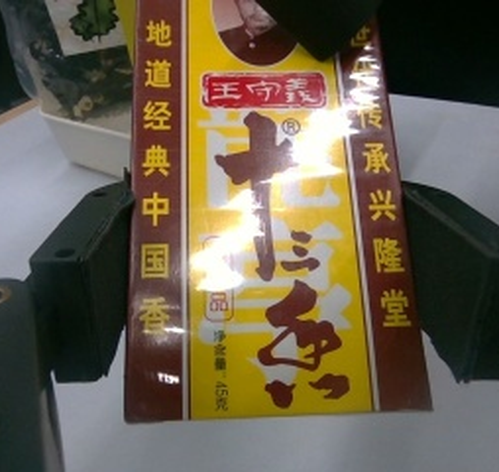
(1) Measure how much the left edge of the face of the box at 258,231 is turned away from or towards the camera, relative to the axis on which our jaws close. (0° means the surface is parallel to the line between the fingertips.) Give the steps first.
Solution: Normal (right, down, forward): (0.08, -0.29, -0.95)
Line between the fingertips: (1.00, 0.00, 0.03)
Result: 3° towards the camera
